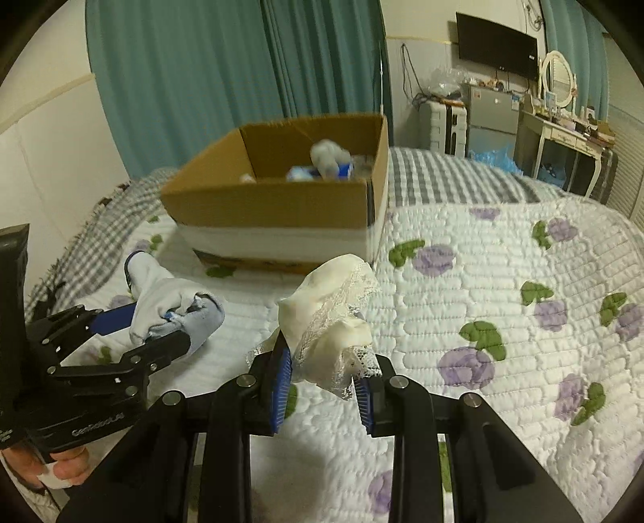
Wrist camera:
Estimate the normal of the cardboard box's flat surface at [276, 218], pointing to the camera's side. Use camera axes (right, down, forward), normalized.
[-0.22, 0.74, -0.64]
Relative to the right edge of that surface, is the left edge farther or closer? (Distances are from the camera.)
farther
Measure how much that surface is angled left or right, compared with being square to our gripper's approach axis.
16 deg left
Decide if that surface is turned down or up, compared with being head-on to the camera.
down
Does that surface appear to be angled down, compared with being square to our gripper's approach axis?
yes
